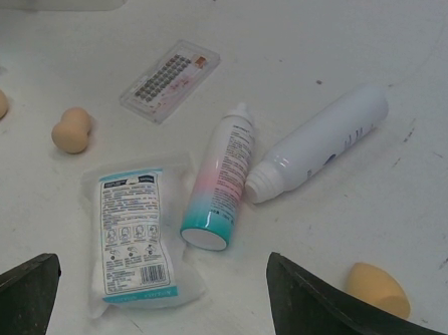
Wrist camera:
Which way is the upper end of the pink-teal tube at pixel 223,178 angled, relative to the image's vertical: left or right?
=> Right.
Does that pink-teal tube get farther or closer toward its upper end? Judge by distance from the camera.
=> Farther.
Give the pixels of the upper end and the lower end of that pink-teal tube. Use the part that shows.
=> 246,105 and 200,248
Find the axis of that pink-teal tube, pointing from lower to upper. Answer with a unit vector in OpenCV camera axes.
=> (0.26, -0.80, 0.54)
